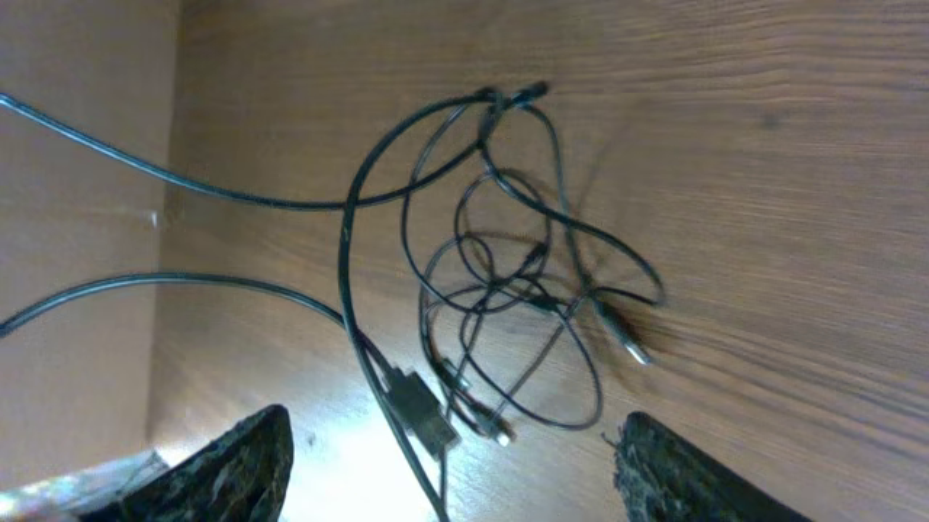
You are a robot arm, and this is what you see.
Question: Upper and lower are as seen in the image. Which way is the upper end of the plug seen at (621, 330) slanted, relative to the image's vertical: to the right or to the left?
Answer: left

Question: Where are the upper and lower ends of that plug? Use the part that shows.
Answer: (596, 298) and (647, 364)

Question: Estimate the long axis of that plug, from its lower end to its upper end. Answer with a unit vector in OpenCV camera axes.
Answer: [-0.51, -0.76, 0.40]

